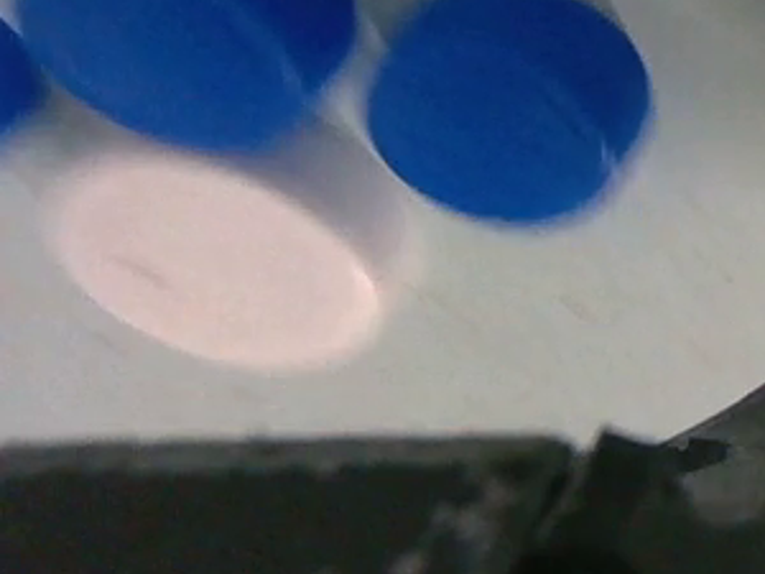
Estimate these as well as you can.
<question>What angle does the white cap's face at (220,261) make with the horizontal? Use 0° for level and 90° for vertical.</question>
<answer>2 degrees.</answer>
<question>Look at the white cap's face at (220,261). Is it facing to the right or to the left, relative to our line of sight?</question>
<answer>Left.</answer>
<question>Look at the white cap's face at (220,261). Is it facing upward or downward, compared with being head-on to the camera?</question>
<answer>Down.</answer>
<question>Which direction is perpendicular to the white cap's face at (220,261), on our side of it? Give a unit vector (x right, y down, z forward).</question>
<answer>(-0.39, 0.67, -0.63)</answer>
